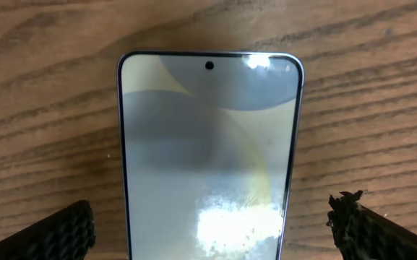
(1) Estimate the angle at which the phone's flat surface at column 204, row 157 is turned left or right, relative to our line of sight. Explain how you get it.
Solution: Normal (right, down, forward): [-0.02, 0.25, -0.97]
Result: Left by 2°.
